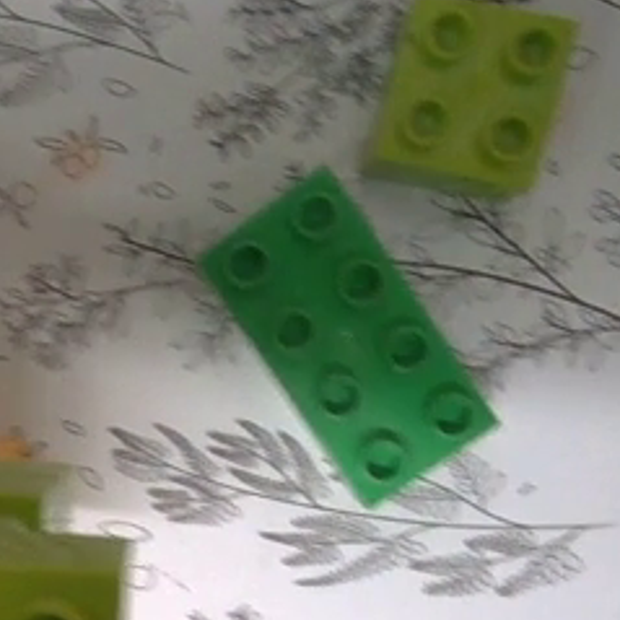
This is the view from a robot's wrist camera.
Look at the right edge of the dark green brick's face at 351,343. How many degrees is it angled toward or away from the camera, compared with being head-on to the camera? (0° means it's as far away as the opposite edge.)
9 degrees away.
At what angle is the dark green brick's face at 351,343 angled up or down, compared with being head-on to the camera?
1 degree up.
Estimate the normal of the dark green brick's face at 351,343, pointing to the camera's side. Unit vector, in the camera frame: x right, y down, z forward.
[0.11, -0.06, -0.99]
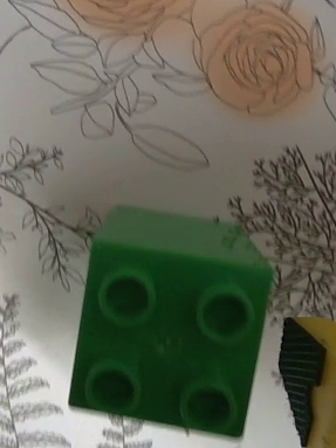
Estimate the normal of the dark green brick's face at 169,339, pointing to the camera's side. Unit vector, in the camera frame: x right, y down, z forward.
[-0.02, 0.13, -0.99]
